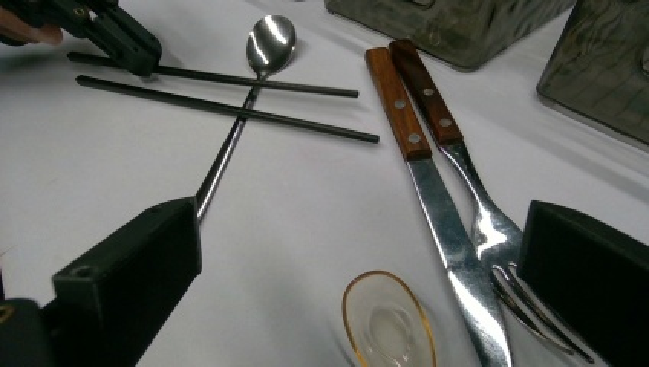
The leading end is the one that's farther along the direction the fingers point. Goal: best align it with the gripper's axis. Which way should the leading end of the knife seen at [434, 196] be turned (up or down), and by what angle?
Turn it down by 36°
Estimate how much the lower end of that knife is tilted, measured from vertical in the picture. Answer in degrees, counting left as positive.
-22
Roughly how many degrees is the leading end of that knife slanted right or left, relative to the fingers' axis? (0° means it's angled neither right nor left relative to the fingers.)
Left by 10°
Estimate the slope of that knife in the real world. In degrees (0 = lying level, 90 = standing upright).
4°
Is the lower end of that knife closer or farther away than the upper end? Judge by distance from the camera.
Closer
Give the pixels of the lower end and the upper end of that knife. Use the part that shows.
[503, 366] and [373, 48]
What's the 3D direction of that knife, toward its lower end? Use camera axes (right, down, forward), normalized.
[0.15, 0.80, -0.58]
